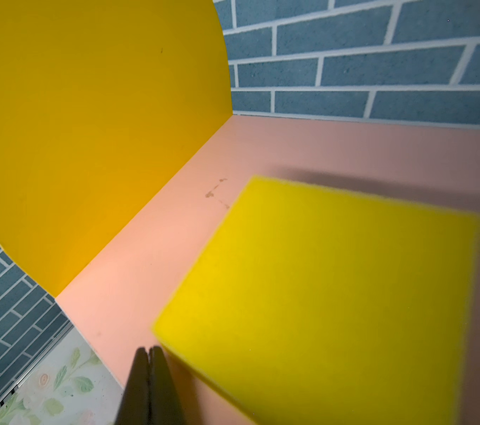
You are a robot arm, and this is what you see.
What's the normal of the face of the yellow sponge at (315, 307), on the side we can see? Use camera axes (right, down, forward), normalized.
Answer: (-0.06, -0.68, -0.73)
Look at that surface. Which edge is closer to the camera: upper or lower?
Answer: the lower edge
